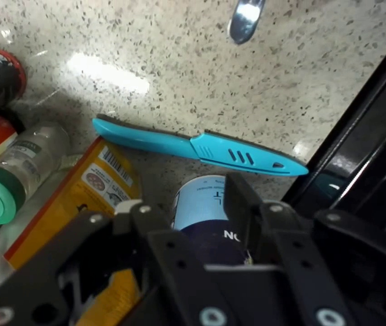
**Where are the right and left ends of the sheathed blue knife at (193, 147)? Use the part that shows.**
(308, 170) and (91, 127)

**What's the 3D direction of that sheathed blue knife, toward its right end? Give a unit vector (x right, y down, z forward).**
[0.98, 0.20, 0.09]

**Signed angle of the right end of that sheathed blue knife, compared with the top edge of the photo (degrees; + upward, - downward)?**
-11

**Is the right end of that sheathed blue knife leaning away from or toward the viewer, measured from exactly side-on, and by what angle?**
away by 5 deg

